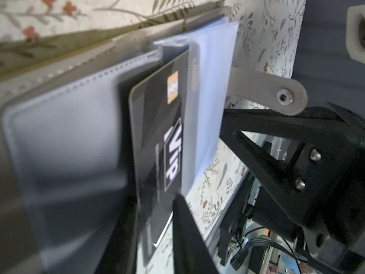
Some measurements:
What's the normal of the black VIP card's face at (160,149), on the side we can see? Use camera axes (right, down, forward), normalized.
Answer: (0.87, 0.31, -0.38)
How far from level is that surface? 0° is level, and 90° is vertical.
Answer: 4 deg.
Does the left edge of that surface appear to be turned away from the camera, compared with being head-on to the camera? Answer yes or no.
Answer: No.
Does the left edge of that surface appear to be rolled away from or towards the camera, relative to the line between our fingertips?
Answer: Towards.
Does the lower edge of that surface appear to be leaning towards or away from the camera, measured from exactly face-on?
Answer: Away.
